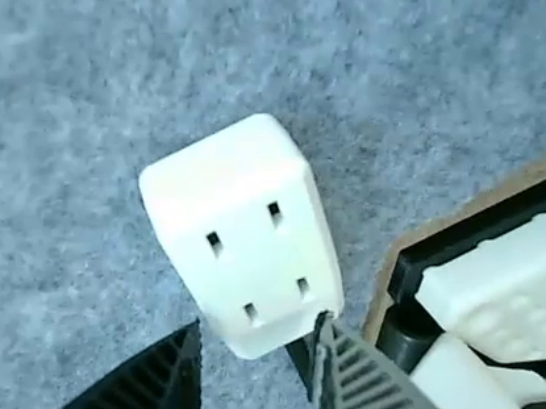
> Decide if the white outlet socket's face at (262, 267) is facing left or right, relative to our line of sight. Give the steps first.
Normal (right, down, forward): (0.31, 0.51, -0.81)
Result: Right
